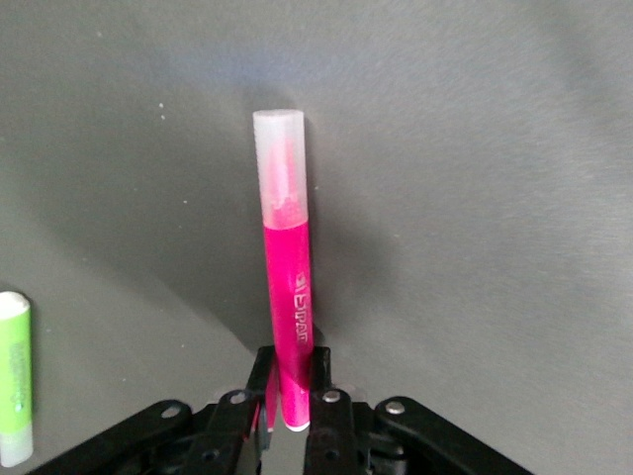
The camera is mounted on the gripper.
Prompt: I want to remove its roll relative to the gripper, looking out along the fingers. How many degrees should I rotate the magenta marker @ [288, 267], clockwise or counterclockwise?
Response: 0 degrees.

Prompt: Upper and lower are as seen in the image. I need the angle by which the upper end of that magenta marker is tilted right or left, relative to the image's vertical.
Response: 3 degrees left.

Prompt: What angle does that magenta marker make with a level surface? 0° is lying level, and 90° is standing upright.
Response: 4 degrees.

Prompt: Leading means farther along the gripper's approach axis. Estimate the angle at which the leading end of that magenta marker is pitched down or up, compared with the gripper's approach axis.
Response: 73 degrees down.

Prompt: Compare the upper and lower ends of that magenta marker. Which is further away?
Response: Lower.

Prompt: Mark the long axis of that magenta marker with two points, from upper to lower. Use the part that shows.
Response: [279, 110] and [297, 431]

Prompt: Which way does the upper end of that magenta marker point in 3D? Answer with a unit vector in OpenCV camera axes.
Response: [-0.03, -0.93, -0.36]

